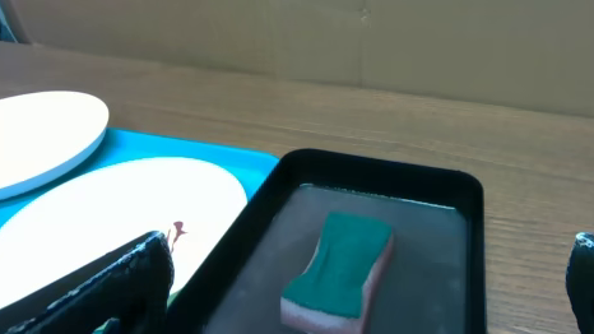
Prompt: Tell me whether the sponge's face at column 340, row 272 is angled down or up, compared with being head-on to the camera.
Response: Up

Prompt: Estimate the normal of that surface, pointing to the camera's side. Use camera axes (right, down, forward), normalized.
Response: [-0.08, -0.82, -0.57]

